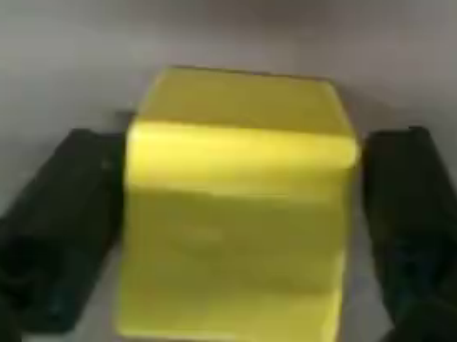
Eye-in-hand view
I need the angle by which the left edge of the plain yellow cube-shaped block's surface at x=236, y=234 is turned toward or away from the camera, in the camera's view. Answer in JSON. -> {"direction": "away", "degrees": 2}
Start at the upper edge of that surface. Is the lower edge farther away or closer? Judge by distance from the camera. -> Farther away.
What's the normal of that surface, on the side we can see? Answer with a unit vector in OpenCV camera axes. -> x=-0.05, y=0.39, z=-0.92
